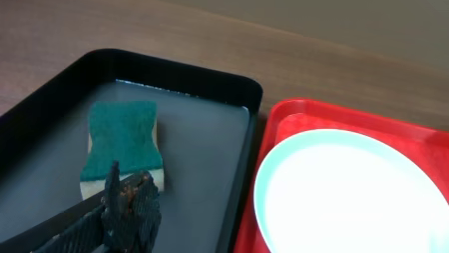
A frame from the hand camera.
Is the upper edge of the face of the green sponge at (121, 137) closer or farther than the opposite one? farther
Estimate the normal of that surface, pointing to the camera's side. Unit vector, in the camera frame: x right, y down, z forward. (0.08, -0.75, -0.65)
